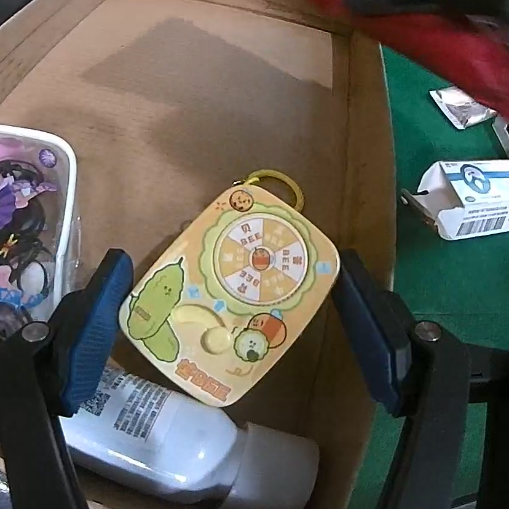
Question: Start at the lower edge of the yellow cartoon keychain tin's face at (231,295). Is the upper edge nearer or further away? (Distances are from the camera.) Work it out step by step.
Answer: Normal (right, down, forward): [0.06, -0.27, -0.96]
Result: Further away

